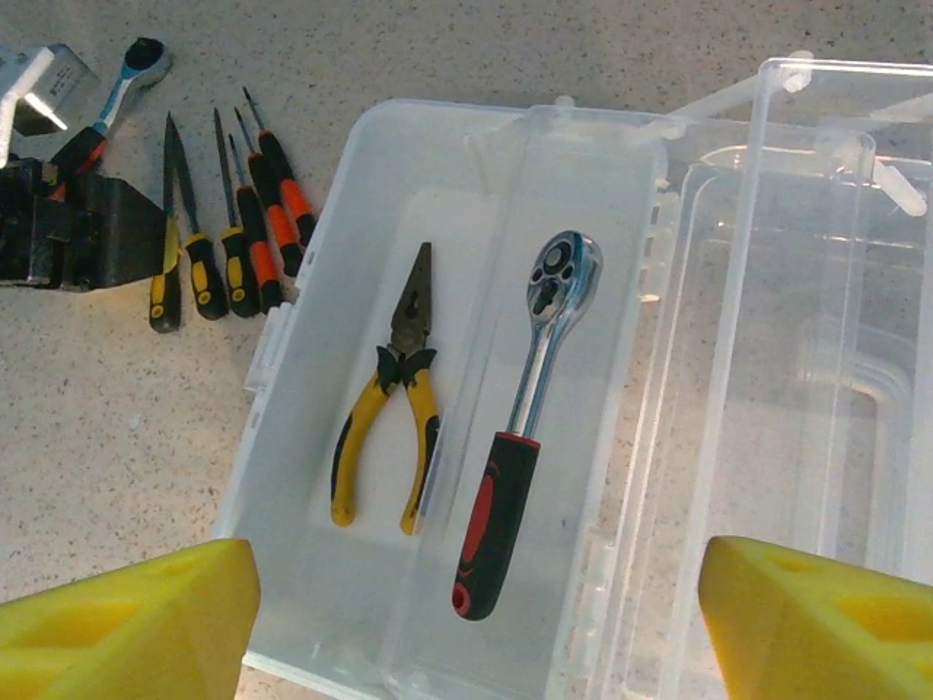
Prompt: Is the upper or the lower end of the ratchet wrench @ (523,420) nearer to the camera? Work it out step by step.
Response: Ends: upper (576,232); lower (466,619)
Axis, lower to upper (right, down, forward): [0.29, -0.93, 0.23]
Result: lower

